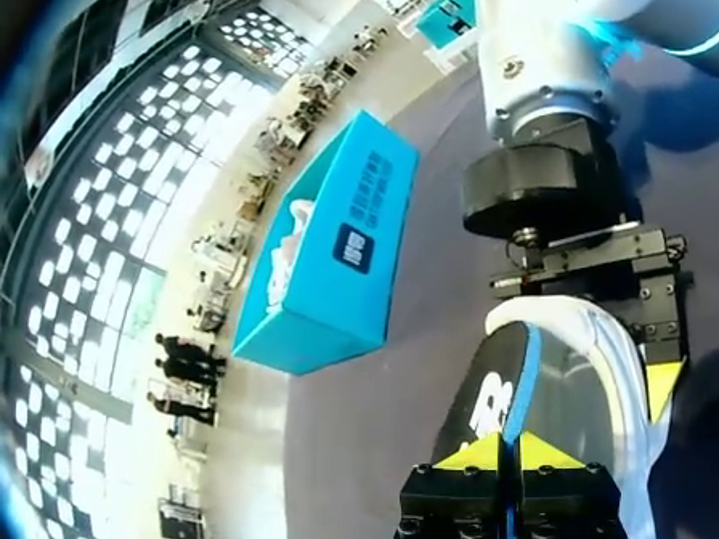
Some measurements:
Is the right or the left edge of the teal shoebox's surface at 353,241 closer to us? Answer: Left
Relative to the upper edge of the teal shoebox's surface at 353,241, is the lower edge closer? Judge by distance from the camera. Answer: Yes
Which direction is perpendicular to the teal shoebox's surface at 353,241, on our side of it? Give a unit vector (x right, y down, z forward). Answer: (0.54, -0.34, -0.77)
